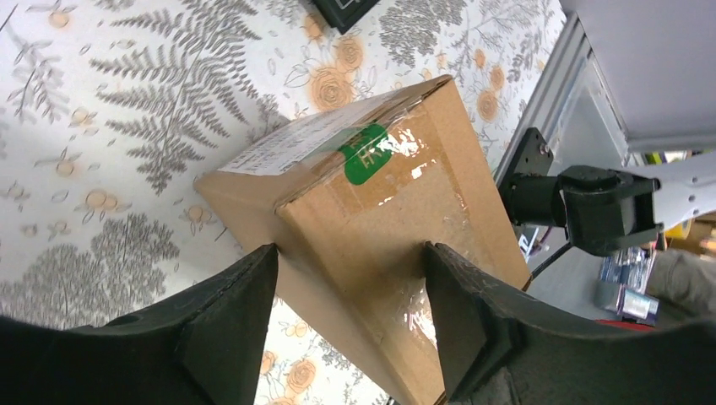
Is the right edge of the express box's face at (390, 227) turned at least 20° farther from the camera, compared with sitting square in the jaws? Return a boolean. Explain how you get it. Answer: Normal (right, down, forward): (0.53, 0.05, -0.85)
Line between the fingertips: (1.00, 0.00, 0.00)
Result: True
